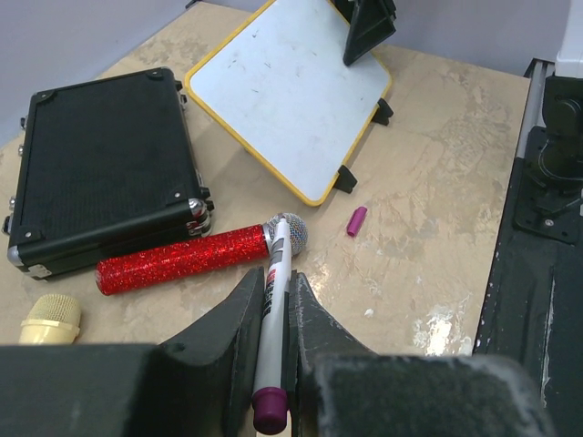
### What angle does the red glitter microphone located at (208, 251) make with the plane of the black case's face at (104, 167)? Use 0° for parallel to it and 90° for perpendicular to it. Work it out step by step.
Ends: left (97, 284); right (305, 222)
Axis, right to left (right, down, forward): (-0.96, 0.28, -0.08)
Other normal: (-0.04, -0.57, -0.82)
Result: 3°

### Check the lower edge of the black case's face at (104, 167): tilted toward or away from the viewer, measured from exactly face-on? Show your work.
Normal (right, down, forward): (-0.04, -0.57, -0.82)
Result: Toward

